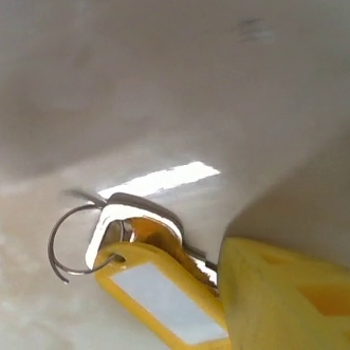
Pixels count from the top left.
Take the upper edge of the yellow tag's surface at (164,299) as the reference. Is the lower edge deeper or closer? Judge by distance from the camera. deeper
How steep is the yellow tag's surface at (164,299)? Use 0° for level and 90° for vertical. 1 degree
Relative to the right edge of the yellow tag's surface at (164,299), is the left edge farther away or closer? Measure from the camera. farther away
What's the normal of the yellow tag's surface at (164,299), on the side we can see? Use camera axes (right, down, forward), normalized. (-0.19, 0.54, -0.82)
